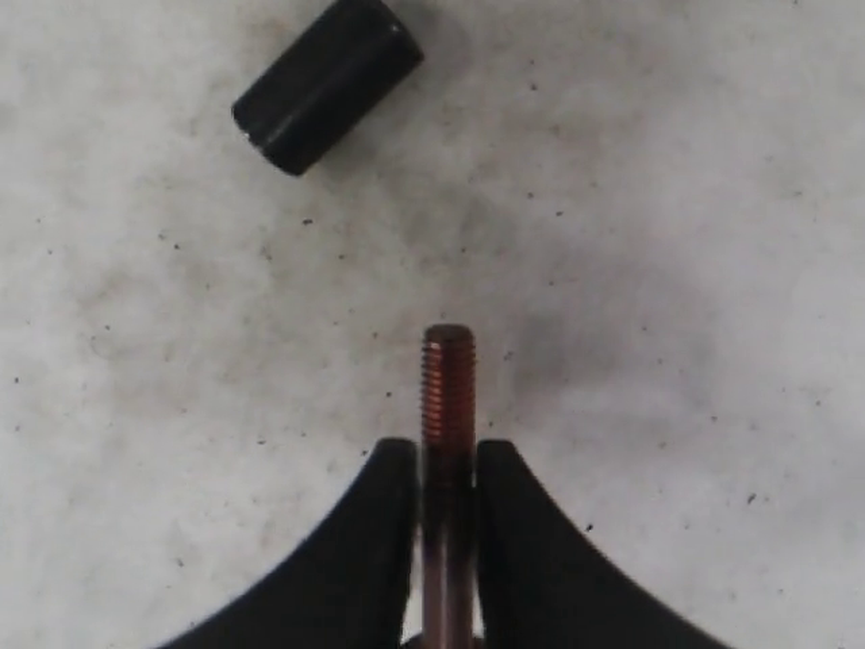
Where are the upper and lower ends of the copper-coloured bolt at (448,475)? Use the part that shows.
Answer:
(449,325) and (448,648)
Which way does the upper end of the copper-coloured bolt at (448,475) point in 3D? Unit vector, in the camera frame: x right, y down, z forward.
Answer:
x=0.00, y=-0.99, z=-0.11
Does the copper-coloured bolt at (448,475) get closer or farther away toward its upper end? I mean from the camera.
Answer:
Closer.
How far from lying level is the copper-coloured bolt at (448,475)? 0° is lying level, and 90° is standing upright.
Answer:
8°.
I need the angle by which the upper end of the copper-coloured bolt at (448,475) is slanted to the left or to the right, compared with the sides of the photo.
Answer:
0°.
